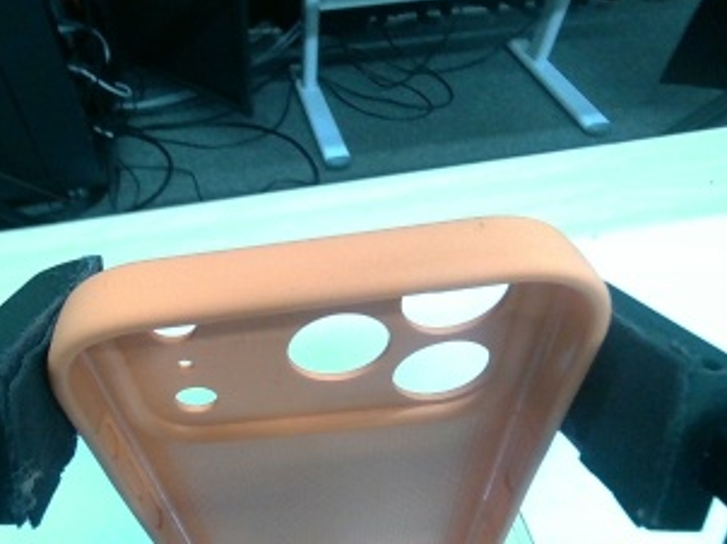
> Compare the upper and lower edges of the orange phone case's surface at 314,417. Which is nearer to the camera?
upper
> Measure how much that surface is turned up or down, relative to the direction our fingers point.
down by 22°
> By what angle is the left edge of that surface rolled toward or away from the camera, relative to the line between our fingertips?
toward by 1°
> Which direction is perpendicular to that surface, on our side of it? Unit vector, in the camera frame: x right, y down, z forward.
x=0.15, y=0.66, z=-0.74
